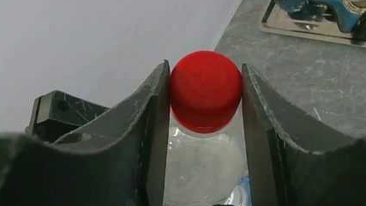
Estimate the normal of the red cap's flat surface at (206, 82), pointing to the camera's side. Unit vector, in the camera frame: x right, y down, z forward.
[0.00, -0.32, -0.95]
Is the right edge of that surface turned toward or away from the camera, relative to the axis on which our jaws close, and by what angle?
away by 4°
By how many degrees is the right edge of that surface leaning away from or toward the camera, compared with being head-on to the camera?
away by 4°
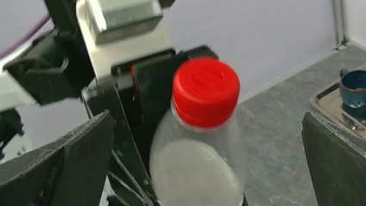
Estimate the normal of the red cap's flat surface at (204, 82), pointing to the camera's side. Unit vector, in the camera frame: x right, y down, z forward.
[-0.09, -0.61, -0.79]
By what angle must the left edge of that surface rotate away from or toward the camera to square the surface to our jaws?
turn it toward the camera by 1°
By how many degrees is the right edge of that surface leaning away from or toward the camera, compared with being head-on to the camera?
toward by 3°
